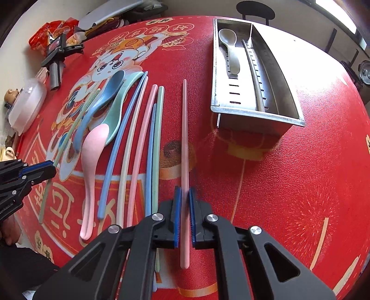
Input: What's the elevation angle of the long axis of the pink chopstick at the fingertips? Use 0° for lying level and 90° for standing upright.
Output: 4 degrees
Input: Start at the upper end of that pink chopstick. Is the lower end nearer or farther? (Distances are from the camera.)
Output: nearer
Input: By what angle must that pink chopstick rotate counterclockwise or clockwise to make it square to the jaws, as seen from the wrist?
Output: 0 degrees
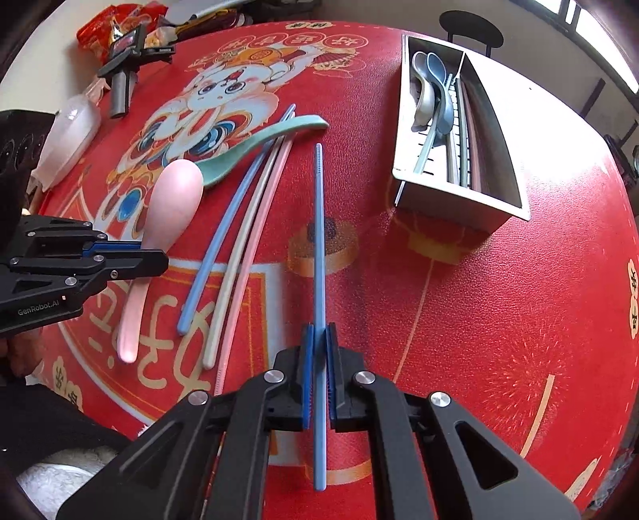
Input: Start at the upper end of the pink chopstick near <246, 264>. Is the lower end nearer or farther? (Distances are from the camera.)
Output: nearer
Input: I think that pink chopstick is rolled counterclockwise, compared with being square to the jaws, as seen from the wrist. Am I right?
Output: no
